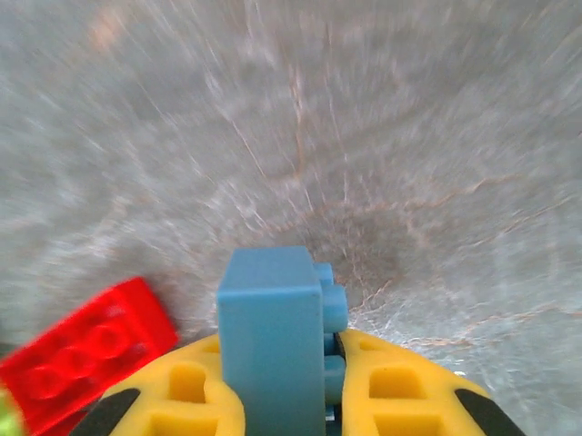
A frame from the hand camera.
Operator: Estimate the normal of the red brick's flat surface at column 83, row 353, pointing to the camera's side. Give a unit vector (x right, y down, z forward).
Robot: x=-0.14, y=0.08, z=-0.99
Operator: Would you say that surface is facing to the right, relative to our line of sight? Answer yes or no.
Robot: No
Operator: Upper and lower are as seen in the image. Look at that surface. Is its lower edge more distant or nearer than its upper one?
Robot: More distant
